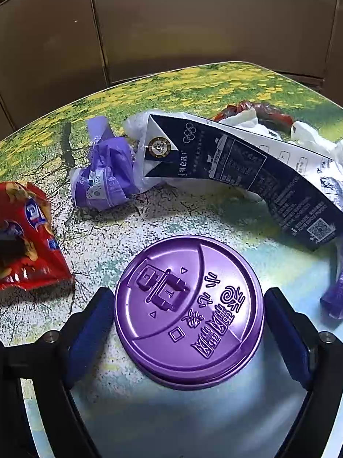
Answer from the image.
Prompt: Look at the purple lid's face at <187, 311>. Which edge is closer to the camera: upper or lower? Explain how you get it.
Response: Normal (right, down, forward): (-0.15, -0.53, -0.84)
Result: the lower edge

